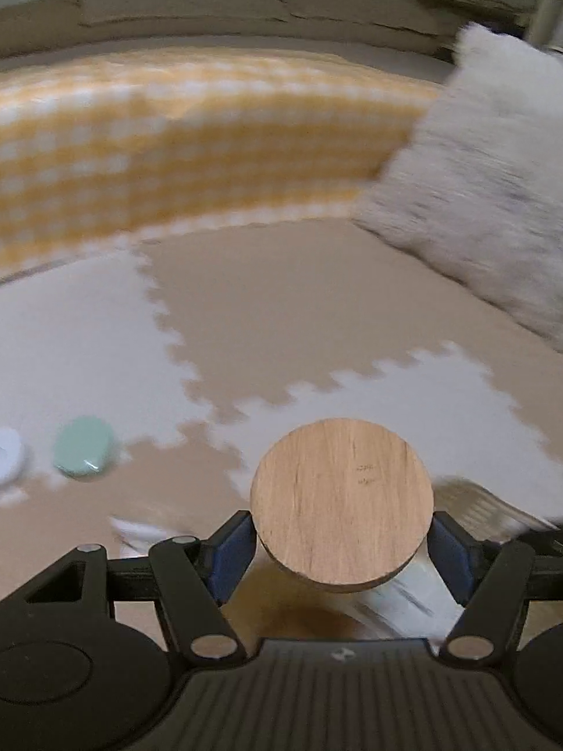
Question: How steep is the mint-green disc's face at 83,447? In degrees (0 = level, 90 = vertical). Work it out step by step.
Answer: Normal (right, down, forward): [0.13, -0.62, -0.78]
Up: [0.12, -0.67, -0.74]
Result: 4 deg

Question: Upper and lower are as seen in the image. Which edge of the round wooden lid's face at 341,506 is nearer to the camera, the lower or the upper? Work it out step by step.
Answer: Normal (right, down, forward): [-0.12, -0.63, -0.77]
Result: Lower

